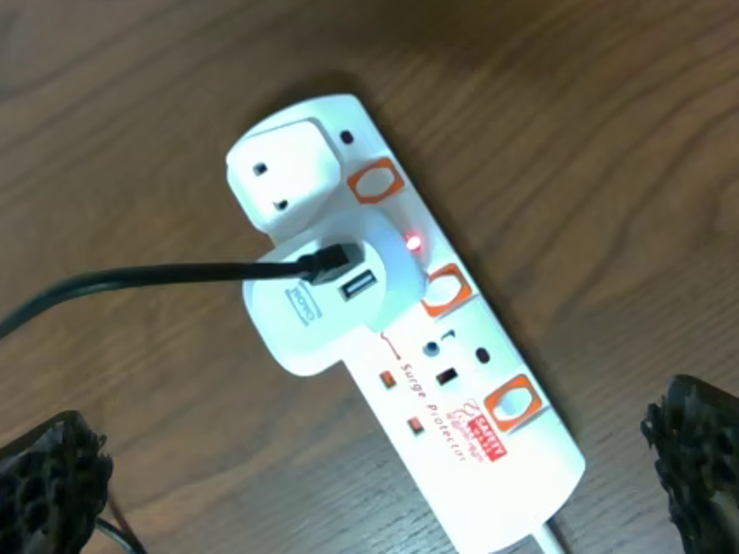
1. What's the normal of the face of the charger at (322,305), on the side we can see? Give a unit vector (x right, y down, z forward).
[-0.22, 0.06, -0.97]
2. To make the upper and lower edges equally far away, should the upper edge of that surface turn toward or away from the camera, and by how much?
turn it 6° away from the camera
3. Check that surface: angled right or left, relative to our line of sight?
left
